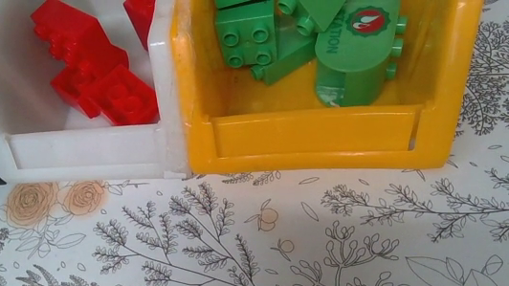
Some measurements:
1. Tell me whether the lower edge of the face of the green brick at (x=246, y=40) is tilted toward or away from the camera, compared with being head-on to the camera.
Away.
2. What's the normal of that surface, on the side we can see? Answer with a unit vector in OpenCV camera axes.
(-0.06, 0.78, -0.62)
